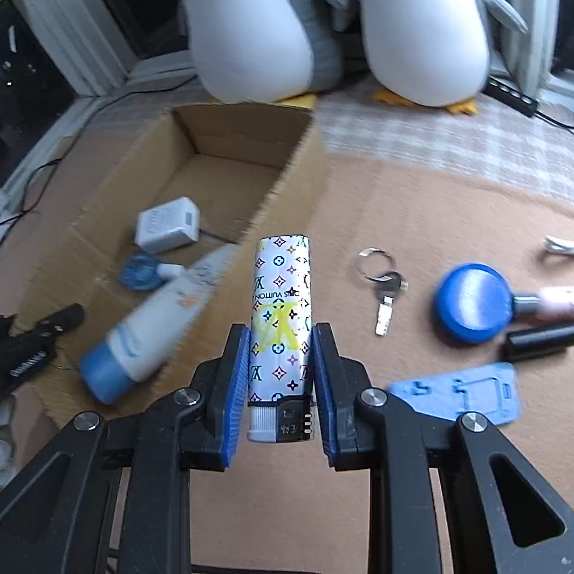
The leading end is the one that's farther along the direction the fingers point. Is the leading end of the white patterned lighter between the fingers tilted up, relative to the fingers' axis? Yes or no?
yes
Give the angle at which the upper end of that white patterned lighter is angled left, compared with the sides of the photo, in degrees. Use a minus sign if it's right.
-1
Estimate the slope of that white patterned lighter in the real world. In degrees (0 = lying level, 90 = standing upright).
1 deg
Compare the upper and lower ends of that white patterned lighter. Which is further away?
upper
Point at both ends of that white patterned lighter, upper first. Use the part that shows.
x=284, y=234 and x=279, y=443
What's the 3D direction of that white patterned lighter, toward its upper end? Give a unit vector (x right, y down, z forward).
(0.01, -0.91, 0.41)
